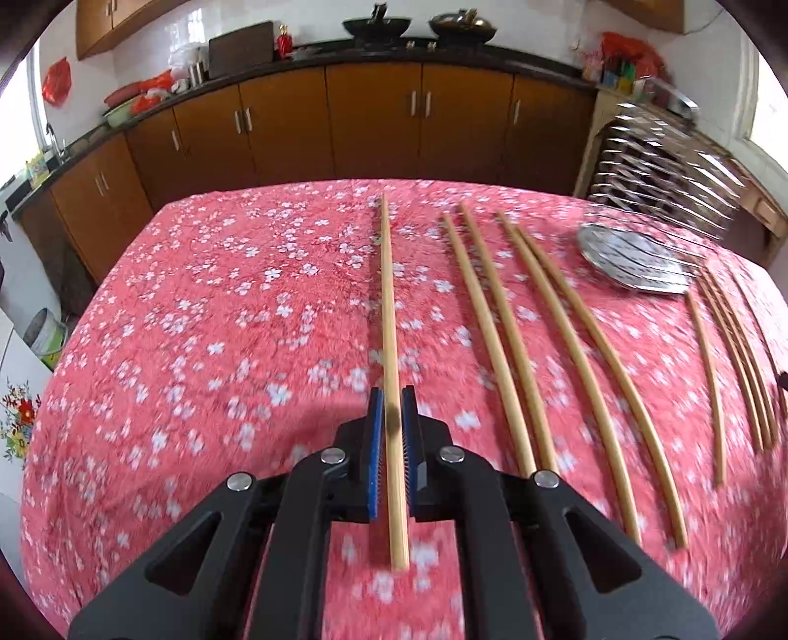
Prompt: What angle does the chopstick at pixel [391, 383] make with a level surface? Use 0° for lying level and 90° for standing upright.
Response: 0°

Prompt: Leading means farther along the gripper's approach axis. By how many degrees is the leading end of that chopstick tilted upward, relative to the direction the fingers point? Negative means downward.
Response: 36

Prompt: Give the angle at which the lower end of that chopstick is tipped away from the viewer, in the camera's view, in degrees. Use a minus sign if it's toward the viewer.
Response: -42

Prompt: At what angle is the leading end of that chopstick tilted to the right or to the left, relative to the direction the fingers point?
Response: left by 2°

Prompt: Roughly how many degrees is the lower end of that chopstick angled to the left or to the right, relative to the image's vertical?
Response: right by 2°

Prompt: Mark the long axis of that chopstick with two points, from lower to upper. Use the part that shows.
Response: [399, 570] and [384, 193]

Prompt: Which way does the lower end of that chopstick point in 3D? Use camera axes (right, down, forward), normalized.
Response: x=0.04, y=0.78, z=-0.63

